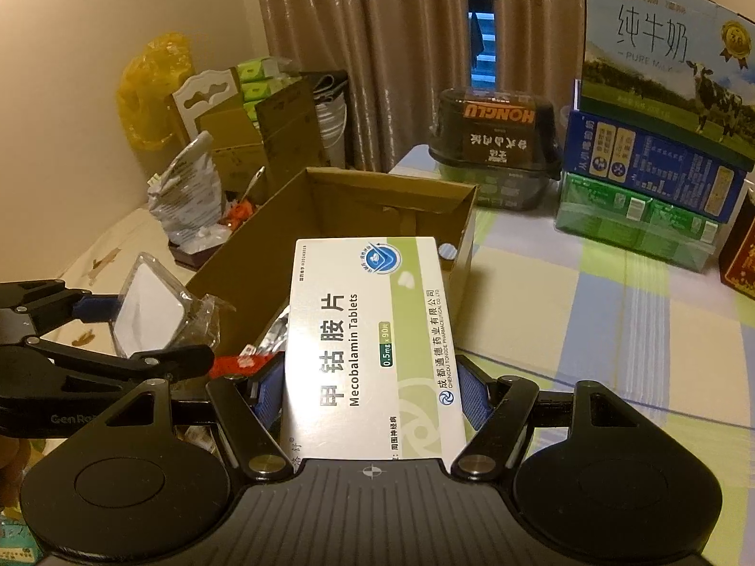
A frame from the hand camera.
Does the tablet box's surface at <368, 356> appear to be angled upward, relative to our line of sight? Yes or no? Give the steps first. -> Normal (right, down, forward): (0.01, -0.55, -0.84)
Result: Yes
